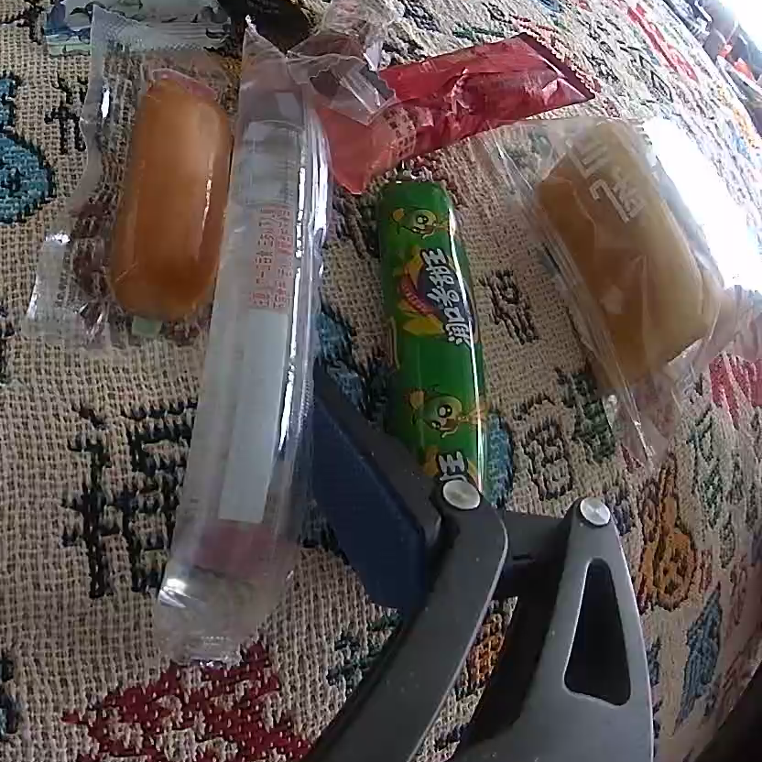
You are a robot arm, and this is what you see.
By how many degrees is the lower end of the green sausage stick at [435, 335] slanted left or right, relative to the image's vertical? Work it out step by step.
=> Ends: lower [443, 495]; upper [407, 177]
Result: right by 6 deg
